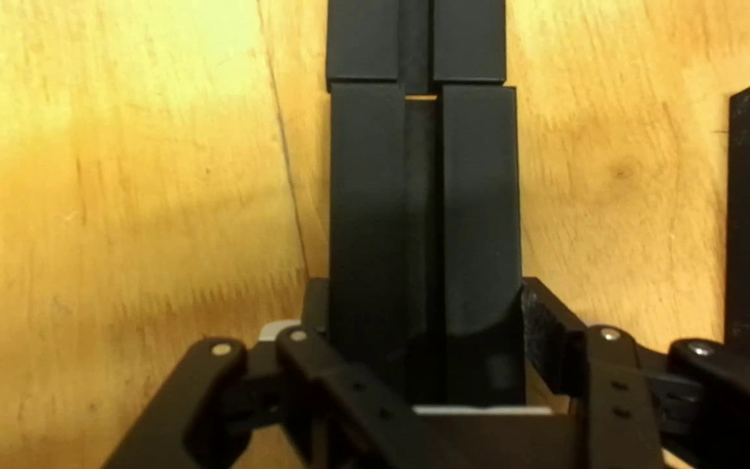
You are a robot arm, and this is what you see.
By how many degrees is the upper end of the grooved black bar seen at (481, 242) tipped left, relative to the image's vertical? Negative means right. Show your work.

Ends: upper (474, 82); lower (489, 405)
Result: 3

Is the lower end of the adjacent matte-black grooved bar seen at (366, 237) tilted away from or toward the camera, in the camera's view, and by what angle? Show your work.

Ends: lower (370, 394); upper (361, 81)
Axis, upper to lower (right, down, forward): x=0.03, y=0.99, z=-0.12
Result: 8° toward the camera

